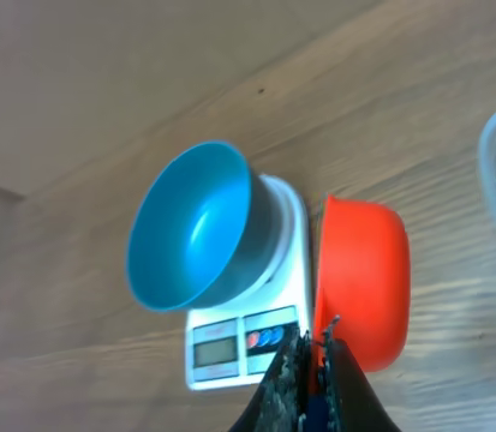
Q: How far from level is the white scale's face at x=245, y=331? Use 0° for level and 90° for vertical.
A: 6°
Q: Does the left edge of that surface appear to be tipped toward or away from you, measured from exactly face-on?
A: away from me
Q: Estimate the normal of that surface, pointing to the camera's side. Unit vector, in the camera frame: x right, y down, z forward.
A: (-0.66, -0.27, -0.71)
